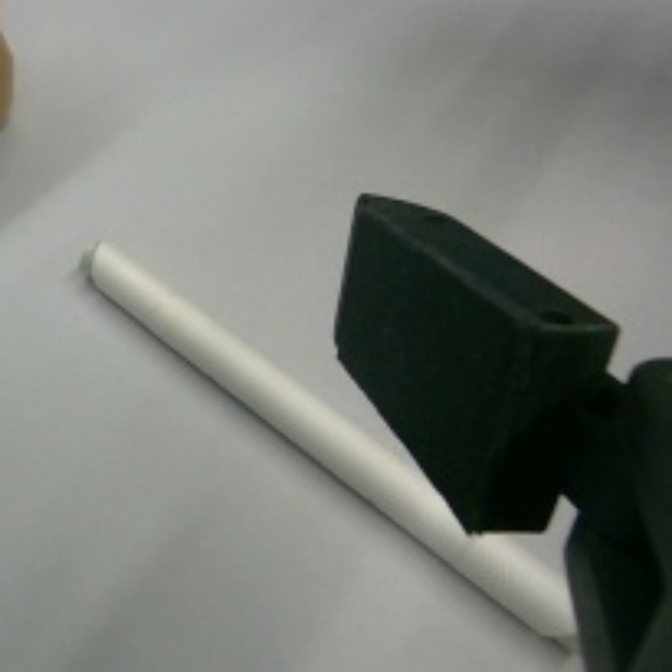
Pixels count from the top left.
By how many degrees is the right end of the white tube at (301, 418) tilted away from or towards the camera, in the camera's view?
towards the camera by 8 deg

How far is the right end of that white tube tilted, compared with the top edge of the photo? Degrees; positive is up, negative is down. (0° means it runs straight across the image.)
-38

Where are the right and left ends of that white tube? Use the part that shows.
(582, 635) and (87, 253)

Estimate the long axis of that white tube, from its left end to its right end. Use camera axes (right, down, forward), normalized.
(0.80, 0.58, -0.15)

